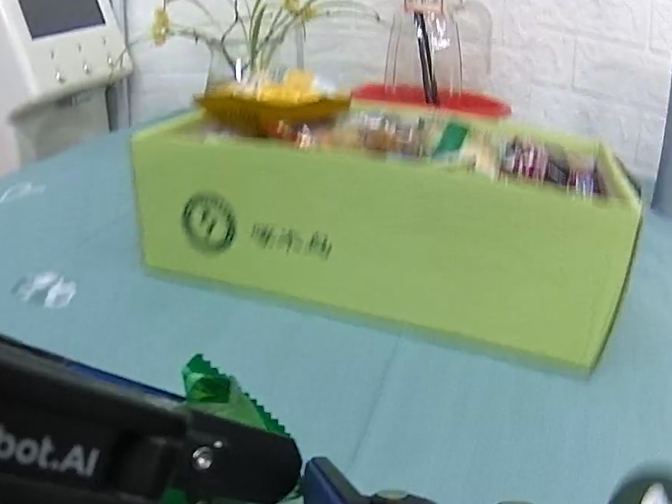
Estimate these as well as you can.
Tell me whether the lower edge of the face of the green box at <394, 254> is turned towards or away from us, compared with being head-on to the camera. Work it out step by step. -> Normal (right, down, forward): (-0.33, 0.39, -0.86)
Result: away from us
